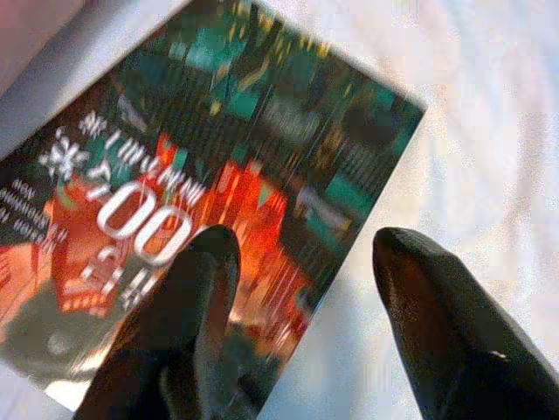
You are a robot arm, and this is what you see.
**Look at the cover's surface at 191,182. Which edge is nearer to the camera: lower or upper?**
The lower edge.

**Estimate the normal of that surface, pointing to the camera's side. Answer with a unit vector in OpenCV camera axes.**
[0.16, -0.38, -0.91]

